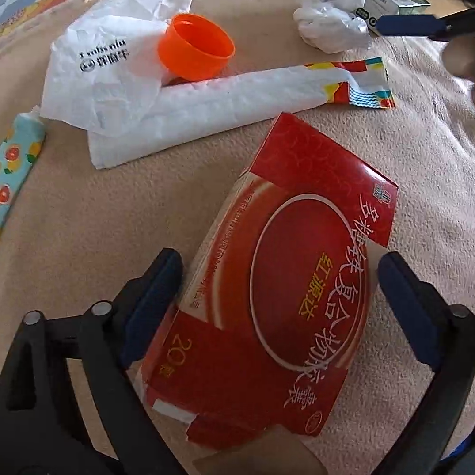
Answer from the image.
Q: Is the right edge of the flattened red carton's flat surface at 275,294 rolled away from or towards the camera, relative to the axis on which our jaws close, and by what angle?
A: 20 degrees away
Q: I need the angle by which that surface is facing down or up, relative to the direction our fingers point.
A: 39 degrees up
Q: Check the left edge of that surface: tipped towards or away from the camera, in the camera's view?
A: towards
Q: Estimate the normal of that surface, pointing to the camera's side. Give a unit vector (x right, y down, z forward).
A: x=0.22, y=-0.19, z=-0.96
